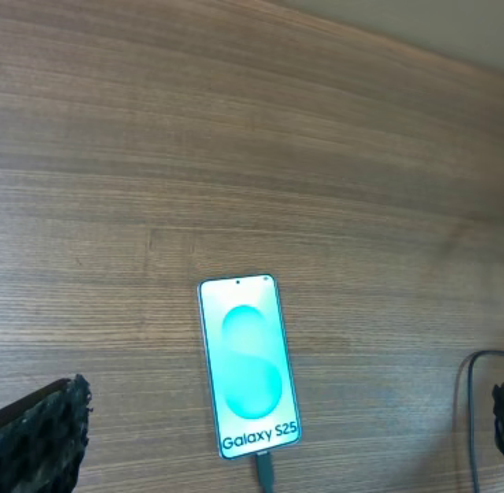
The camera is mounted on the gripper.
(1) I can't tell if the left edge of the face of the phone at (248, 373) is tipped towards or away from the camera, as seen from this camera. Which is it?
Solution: towards the camera
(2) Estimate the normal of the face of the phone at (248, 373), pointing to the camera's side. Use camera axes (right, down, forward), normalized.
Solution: [0.25, -0.27, -0.93]
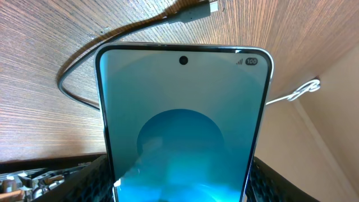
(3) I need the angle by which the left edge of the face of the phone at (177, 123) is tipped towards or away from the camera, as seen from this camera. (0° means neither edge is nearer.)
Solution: away from the camera by 3°
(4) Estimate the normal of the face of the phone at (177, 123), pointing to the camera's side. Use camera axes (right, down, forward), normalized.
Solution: [-0.04, 0.37, -0.93]
